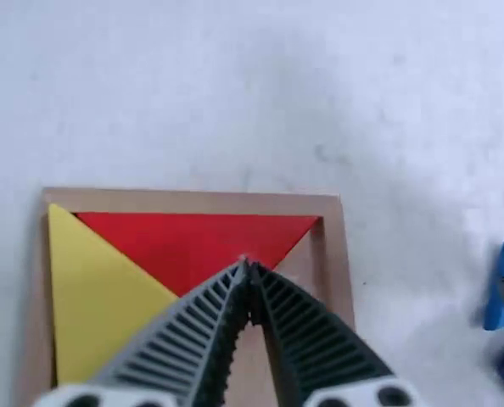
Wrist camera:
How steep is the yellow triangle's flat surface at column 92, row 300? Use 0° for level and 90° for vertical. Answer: 2°
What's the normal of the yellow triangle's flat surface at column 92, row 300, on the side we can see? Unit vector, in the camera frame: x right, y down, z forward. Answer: (0.16, -0.27, -0.95)
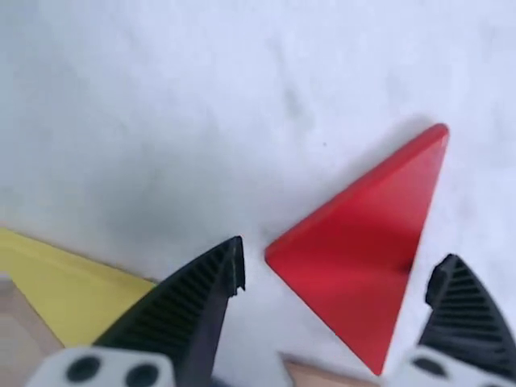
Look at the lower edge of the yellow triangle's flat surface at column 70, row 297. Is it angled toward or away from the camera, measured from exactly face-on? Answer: away
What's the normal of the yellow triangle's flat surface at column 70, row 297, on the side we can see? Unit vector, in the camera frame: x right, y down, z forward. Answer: (-0.08, 0.37, -0.93)
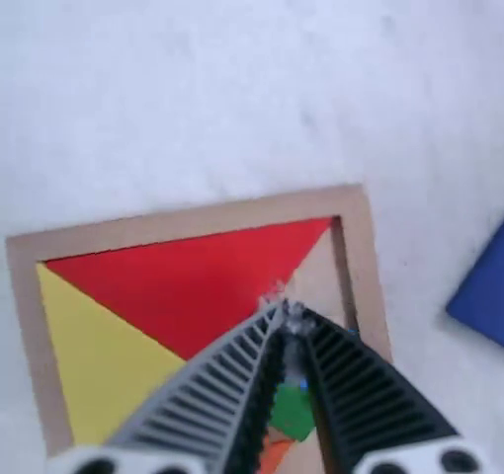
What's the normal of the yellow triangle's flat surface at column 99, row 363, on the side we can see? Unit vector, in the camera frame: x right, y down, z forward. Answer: (-0.12, 0.06, -0.99)
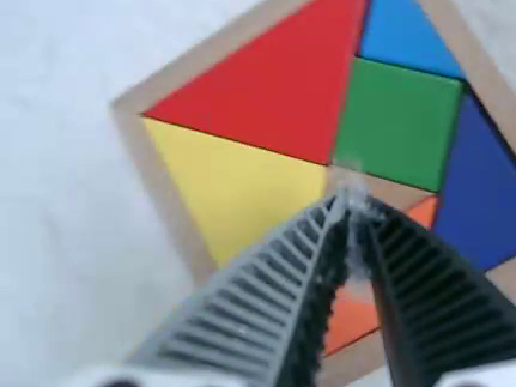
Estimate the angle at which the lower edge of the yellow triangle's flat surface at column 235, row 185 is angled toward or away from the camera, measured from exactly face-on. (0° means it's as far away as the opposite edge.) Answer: 3° away
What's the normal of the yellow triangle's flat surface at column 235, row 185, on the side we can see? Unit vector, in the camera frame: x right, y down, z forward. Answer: (-0.41, 0.06, -0.91)
